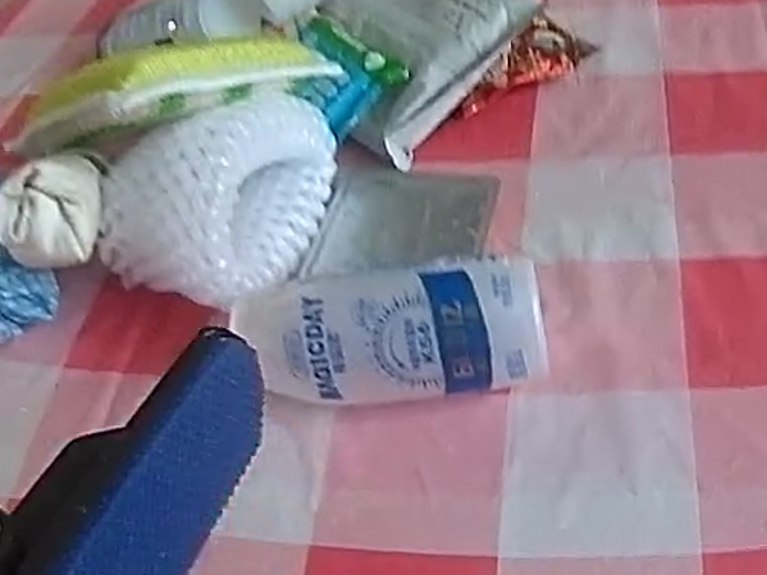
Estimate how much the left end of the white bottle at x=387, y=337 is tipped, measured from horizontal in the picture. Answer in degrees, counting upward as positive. -7
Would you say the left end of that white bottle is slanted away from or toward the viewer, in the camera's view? away from the viewer
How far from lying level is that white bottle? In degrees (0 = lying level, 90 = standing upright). 1 deg
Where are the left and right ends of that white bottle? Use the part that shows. x=233, y=353 and x=542, y=317
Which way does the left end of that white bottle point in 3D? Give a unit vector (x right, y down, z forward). x=-0.97, y=0.13, z=0.19
